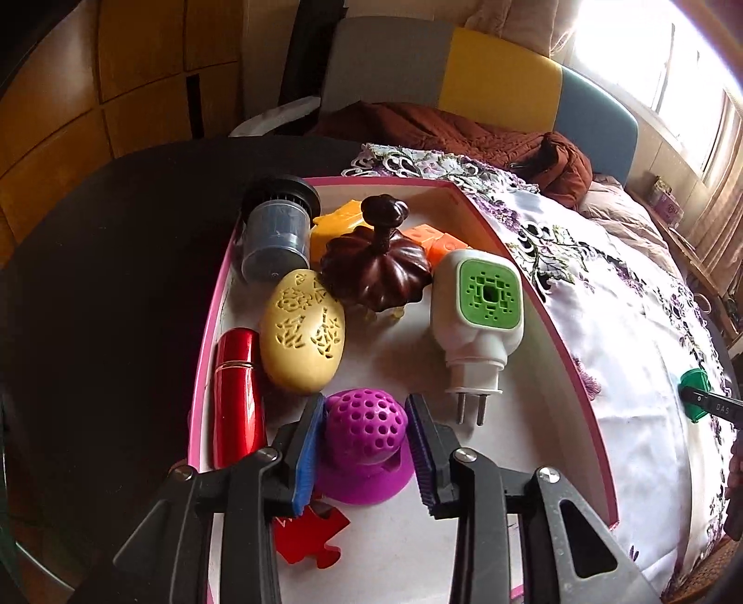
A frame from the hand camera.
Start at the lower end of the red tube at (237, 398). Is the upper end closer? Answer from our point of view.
No

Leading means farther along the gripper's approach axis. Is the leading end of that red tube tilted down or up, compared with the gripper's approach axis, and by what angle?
Up by 42 degrees

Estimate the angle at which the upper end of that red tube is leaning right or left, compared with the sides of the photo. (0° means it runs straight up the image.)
Left by 1 degree

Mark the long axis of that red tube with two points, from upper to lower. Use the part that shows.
(238, 327) and (241, 470)

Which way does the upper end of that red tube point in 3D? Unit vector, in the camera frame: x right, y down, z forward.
[-0.21, -0.78, 0.59]

